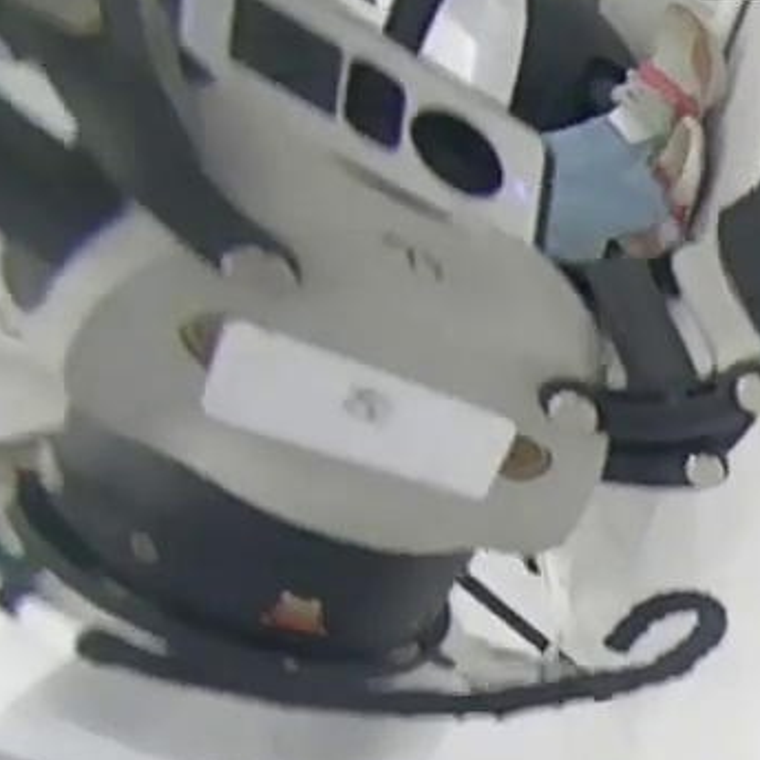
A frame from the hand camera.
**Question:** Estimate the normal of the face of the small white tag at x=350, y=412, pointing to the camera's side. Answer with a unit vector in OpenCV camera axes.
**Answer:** (0.08, 0.51, -0.86)

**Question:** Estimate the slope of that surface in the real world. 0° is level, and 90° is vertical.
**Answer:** 89 deg

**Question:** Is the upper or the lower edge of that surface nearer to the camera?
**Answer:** upper

